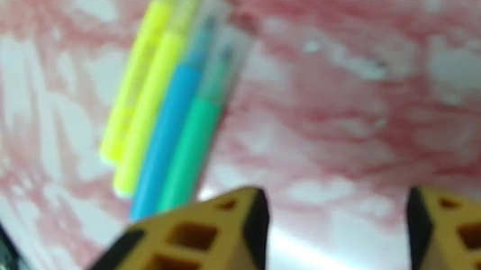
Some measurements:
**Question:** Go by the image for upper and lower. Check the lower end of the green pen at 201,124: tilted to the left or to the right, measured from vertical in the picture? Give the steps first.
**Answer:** Ends: lower 169,217; upper 240,29
Result: to the left

